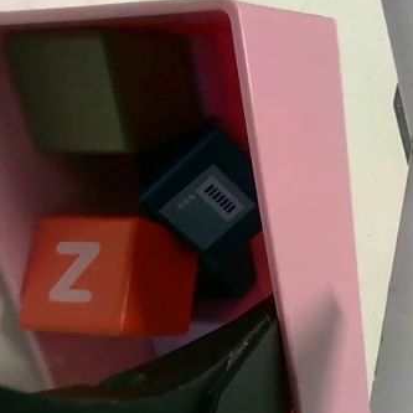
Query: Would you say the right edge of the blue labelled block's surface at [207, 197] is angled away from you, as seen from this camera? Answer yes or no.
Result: yes
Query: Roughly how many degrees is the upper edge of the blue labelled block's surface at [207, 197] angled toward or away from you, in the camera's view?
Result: 2 degrees toward
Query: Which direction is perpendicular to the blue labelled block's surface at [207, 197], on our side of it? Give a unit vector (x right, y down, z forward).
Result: x=0.28, y=0.05, z=-0.96
